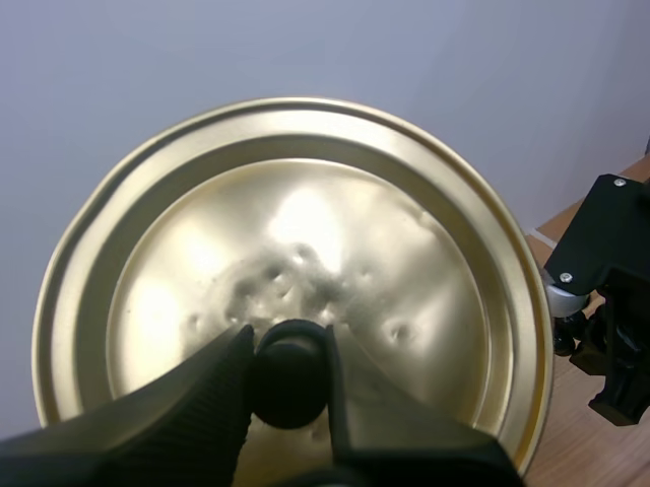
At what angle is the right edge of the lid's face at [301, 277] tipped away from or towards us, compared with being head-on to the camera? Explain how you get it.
Normal (right, down, forward): [-0.03, -0.09, -1.00]
Result: 5° towards

